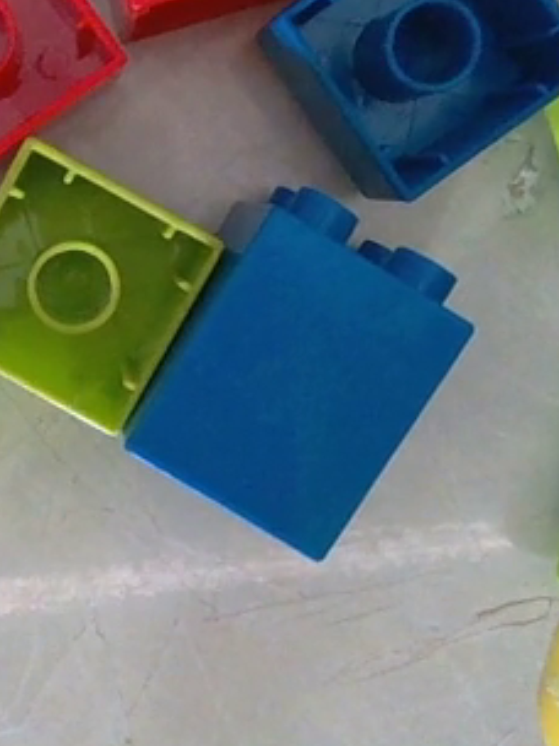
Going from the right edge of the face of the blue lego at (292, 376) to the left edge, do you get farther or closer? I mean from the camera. closer
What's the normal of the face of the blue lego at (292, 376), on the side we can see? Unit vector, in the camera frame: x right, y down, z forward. [0.20, 0.18, -0.96]
